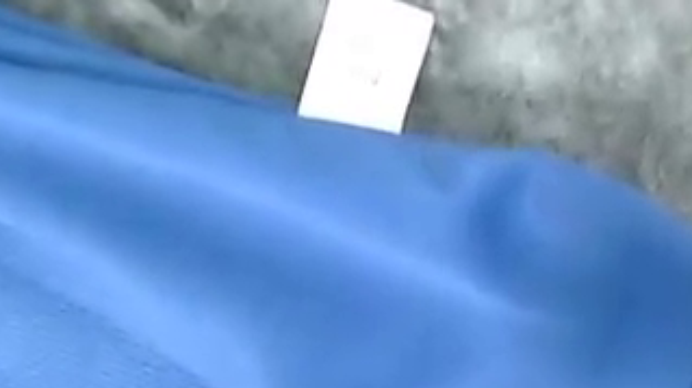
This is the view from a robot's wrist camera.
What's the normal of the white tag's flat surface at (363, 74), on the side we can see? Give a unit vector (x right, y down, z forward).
[-0.11, 0.21, -0.97]

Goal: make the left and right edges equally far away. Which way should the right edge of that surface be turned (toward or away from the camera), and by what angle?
Turn it 5° away from the camera

